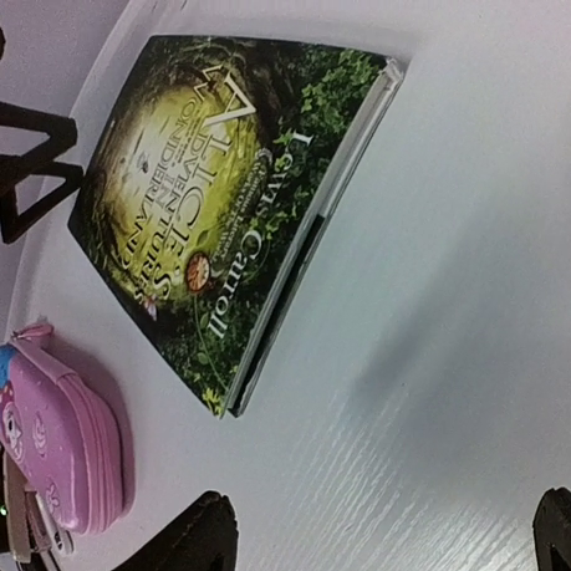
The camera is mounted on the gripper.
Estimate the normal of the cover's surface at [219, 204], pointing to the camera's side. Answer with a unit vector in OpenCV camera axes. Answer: (-0.65, -0.12, -0.75)
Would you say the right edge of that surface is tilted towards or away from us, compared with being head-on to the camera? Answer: Towards
